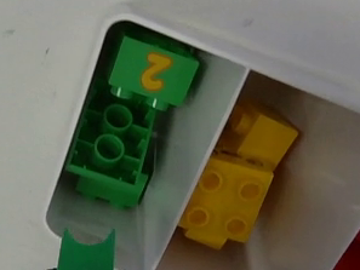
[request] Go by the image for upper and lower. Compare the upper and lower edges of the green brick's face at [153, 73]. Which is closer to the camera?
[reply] The upper edge.
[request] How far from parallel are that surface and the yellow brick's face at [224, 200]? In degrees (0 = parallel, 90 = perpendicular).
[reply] 12°.
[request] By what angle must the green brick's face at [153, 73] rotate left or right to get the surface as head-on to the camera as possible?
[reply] Turn it left by 11°.
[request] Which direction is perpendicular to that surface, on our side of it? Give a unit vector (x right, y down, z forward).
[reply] [0.24, 0.36, -0.90]
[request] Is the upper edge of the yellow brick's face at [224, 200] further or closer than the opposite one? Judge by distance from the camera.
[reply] Closer.
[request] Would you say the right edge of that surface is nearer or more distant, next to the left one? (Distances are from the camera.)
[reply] More distant.
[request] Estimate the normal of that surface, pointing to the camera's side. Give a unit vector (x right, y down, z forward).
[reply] [0.13, 0.19, -0.97]
